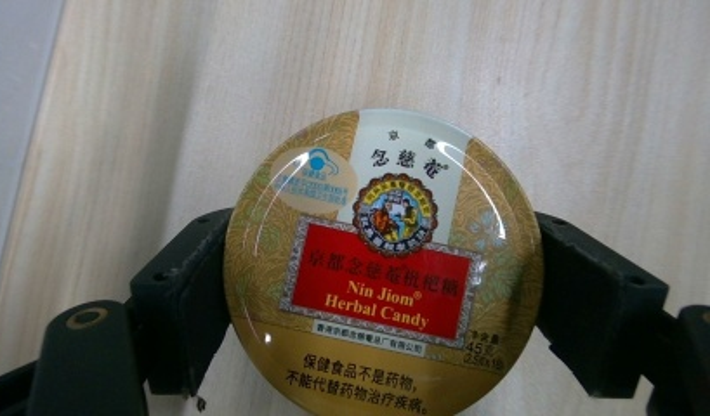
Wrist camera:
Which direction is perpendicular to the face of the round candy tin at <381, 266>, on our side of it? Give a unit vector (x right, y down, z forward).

(0.00, -0.01, -1.00)

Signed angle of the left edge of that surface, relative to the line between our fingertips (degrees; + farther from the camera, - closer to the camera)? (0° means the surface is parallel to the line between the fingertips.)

2

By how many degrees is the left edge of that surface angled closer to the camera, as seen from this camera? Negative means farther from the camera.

4

